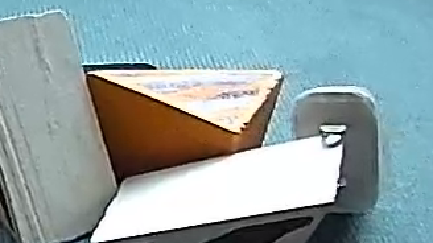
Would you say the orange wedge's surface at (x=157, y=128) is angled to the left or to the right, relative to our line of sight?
left

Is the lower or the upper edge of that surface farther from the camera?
lower

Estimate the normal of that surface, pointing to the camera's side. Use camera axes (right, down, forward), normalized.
x=-0.32, y=0.31, z=-0.90

